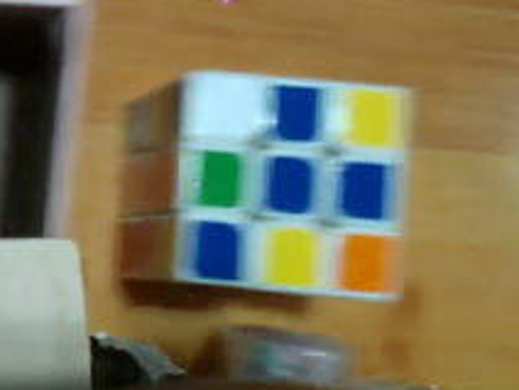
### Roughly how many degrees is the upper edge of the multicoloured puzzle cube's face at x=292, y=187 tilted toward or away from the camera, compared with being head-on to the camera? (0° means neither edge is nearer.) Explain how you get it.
Normal (right, down, forward): [0.38, -0.04, -0.92]
Result: away by 3 degrees

